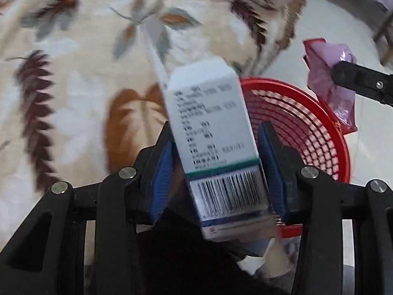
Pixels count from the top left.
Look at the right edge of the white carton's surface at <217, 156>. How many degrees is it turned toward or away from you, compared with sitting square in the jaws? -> Toward me by 3°
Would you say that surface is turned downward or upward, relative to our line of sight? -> Downward
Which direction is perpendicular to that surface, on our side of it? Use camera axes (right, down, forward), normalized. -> x=-0.14, y=0.15, z=-0.98
